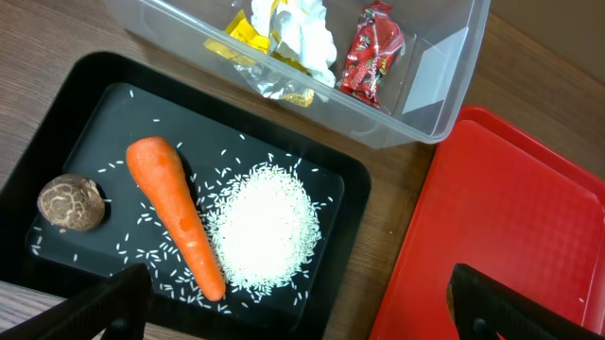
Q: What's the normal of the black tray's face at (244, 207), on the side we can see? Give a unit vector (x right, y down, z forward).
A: [0.25, -0.11, -0.96]
